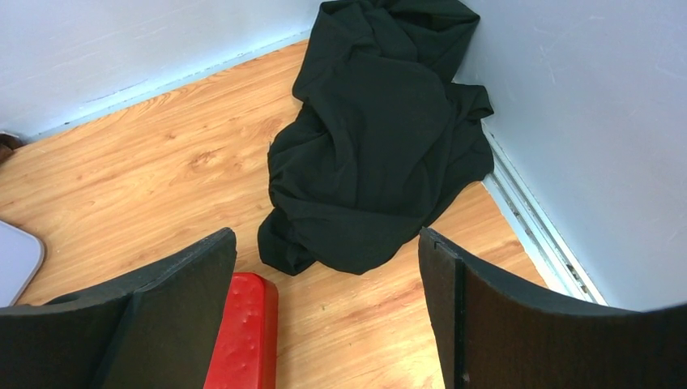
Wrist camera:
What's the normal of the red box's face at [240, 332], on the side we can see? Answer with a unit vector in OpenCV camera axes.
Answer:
(-0.03, -0.35, -0.94)
